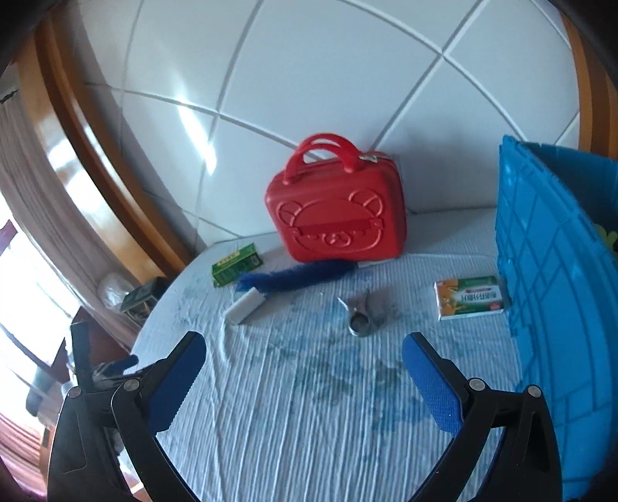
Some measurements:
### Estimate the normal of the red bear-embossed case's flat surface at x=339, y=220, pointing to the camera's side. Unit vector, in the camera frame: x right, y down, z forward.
x=-0.25, y=0.67, z=-0.70

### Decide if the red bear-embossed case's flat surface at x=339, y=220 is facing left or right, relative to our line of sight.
Left.

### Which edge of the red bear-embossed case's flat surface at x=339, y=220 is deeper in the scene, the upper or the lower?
The lower edge.

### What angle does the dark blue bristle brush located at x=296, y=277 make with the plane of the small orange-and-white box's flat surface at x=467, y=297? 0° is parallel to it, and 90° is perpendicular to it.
1 degree.

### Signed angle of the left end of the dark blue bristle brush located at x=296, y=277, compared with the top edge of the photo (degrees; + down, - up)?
10

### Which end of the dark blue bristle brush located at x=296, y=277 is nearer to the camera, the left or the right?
The right end.

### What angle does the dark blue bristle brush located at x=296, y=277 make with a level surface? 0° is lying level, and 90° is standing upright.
2 degrees.

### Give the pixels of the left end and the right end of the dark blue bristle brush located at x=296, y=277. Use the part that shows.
x=235, y=288 and x=358, y=266

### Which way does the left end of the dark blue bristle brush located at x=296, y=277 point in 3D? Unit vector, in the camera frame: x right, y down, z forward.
x=-0.95, y=0.20, z=0.23

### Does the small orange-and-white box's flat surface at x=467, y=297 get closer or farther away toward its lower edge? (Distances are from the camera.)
Closer.

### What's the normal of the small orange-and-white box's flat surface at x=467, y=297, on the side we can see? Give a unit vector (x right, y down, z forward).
x=-0.33, y=-0.70, z=-0.64

